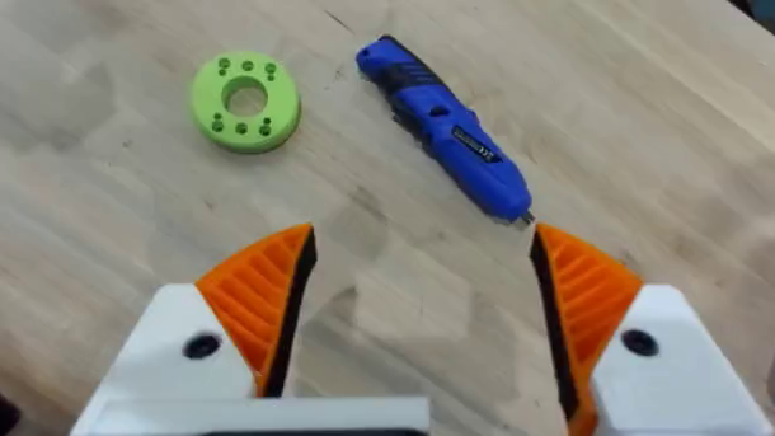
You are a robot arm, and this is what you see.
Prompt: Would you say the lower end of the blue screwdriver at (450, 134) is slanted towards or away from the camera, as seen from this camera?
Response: Towards the camera.

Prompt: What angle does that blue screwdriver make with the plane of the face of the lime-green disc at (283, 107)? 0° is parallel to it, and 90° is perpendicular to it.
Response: 3°.

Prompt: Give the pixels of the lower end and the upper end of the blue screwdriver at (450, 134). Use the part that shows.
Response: (530, 222) and (368, 43)

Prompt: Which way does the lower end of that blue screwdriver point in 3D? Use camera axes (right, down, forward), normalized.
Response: x=0.65, y=0.75, z=-0.13

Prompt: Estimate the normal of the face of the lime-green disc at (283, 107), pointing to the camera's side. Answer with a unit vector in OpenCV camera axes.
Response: x=0.12, y=-0.20, z=-0.97

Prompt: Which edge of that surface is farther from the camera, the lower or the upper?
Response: The upper edge.

